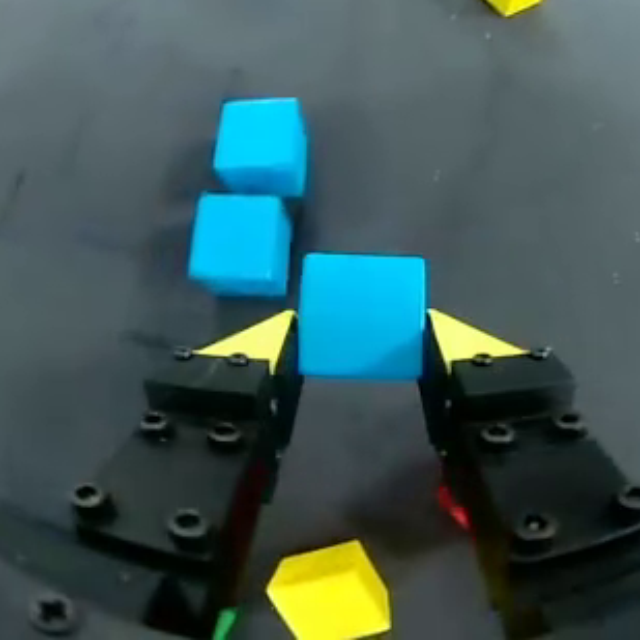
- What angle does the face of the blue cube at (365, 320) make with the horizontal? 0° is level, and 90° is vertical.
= 3 degrees
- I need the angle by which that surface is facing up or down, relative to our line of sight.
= up by 4 degrees
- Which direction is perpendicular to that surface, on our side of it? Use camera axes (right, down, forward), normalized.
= x=-0.09, y=-0.07, z=-0.99
